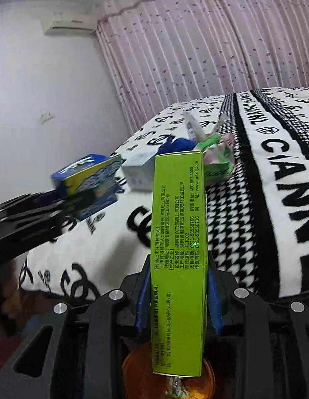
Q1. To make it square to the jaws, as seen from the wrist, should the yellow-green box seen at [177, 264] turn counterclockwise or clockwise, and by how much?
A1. Turn it counterclockwise by 1°

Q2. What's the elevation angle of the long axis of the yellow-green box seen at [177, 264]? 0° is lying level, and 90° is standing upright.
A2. 32°

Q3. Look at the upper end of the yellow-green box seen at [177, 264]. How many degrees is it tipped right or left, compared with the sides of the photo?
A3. Right by 1°

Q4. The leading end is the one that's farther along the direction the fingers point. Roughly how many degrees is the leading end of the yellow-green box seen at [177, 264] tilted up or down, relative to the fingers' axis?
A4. Up by 58°

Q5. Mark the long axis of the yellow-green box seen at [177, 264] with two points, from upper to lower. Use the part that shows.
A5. [179, 150] and [176, 376]

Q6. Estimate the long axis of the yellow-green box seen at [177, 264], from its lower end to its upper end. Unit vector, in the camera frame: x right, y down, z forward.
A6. [0.05, -0.93, 0.36]

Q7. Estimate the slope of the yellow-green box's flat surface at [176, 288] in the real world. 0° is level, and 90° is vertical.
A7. 33°

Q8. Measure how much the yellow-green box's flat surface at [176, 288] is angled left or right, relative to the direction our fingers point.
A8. Left by 12°

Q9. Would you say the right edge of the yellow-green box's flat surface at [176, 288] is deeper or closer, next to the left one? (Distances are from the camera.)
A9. Closer

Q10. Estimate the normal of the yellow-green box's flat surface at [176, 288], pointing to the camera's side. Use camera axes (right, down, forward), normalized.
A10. [-0.29, -0.37, -0.88]

